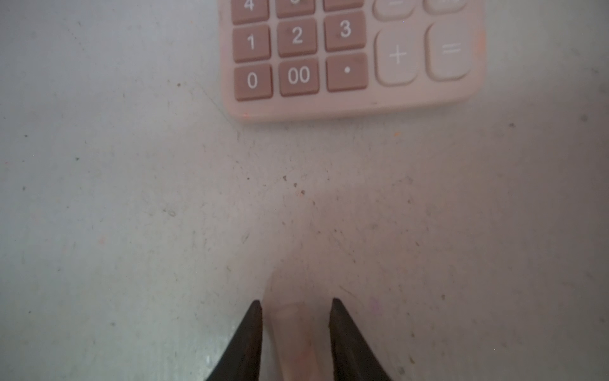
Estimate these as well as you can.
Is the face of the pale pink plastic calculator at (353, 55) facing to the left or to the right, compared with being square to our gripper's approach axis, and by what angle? 7° left
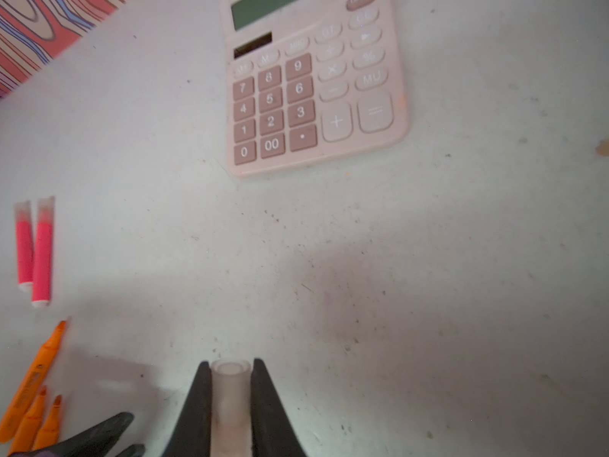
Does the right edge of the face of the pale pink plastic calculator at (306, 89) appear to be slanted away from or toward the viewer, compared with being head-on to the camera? Toward
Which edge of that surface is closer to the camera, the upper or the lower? Lower
